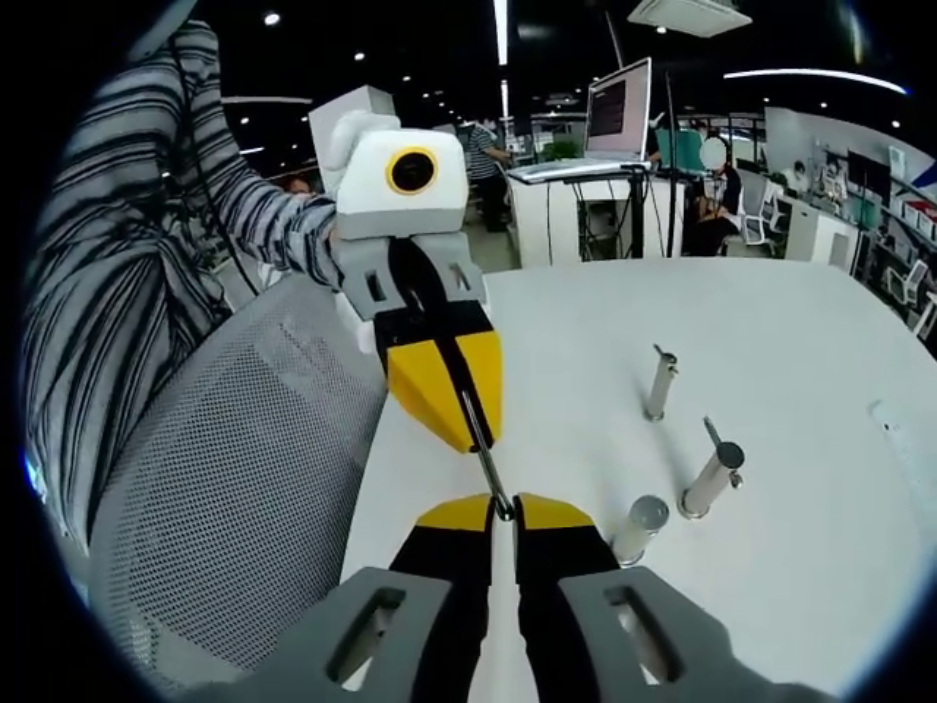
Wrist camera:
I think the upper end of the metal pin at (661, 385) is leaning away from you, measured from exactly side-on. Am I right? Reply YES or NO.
NO

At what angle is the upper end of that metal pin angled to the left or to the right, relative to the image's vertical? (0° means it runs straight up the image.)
Right by 15 deg

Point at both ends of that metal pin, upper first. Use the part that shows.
(670, 348) and (651, 421)

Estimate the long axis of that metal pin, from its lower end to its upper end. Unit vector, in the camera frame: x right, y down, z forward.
[-0.19, -0.80, -0.57]

